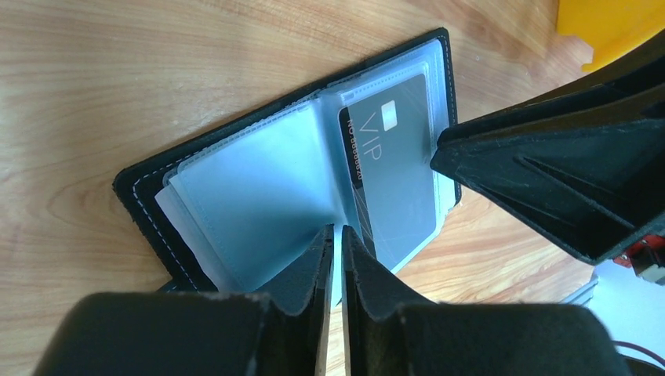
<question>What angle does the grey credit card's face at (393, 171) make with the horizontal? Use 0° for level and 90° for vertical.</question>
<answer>2°</answer>
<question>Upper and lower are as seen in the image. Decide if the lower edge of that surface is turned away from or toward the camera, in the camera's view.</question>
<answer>away from the camera</answer>
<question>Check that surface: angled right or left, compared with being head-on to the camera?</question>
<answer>right</answer>
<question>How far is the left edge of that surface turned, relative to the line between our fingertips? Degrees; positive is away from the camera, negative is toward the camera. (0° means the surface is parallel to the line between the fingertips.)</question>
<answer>-37</answer>
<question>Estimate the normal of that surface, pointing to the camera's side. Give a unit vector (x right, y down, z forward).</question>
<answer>x=0.59, y=0.24, z=-0.77</answer>
